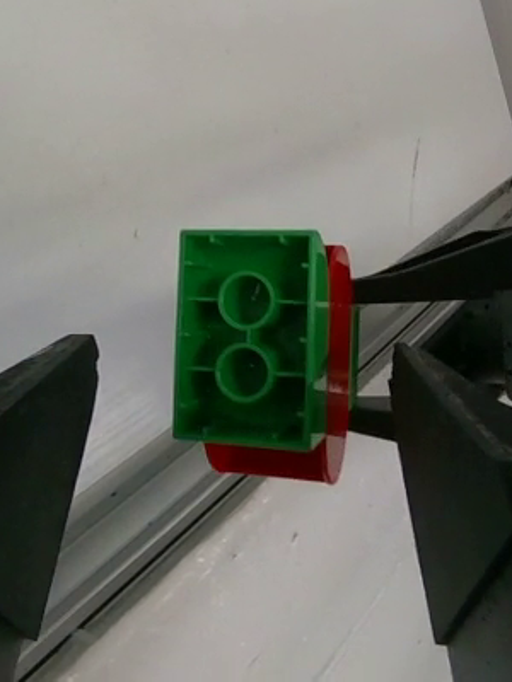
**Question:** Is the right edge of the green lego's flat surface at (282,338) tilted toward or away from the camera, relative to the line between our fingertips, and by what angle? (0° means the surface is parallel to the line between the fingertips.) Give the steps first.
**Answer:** Normal (right, down, forward): x=-0.20, y=0.14, z=-0.97
Line between the fingertips: x=1.00, y=0.01, z=-0.02
Result: Toward by 10 degrees.

